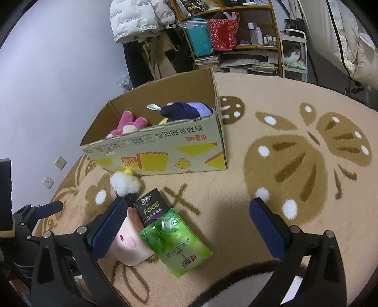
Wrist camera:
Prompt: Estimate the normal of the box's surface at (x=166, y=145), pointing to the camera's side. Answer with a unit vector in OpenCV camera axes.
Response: [-0.07, 0.81, -0.58]

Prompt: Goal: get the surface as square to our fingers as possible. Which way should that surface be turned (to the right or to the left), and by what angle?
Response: Turn it 5° right

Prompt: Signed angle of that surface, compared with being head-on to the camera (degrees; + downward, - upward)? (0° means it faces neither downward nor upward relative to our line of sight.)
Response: 52

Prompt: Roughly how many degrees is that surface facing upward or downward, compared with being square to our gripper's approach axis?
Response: 41° down

